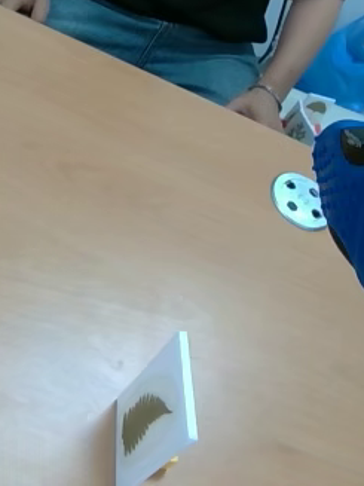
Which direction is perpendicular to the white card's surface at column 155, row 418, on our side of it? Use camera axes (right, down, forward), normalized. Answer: (-0.89, -0.16, -0.44)
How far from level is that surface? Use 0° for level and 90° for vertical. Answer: 86 degrees.
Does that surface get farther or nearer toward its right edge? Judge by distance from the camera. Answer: Nearer.
